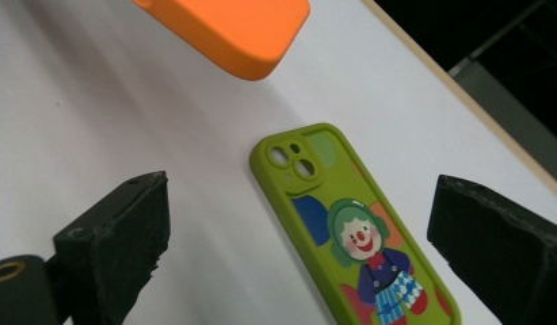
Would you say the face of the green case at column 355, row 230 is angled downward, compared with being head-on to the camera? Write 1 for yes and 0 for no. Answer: 0
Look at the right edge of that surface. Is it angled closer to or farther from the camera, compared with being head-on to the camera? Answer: Farther from the camera
